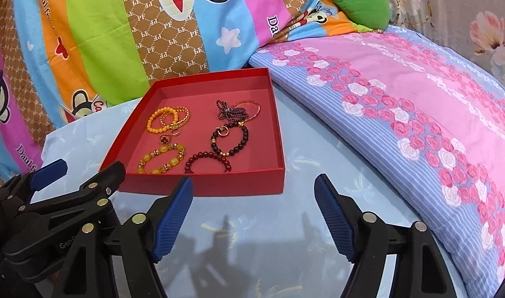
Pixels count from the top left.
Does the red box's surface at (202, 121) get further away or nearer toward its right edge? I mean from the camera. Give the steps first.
Normal (right, down, forward): x=-0.08, y=-0.67, z=-0.74
Result: nearer
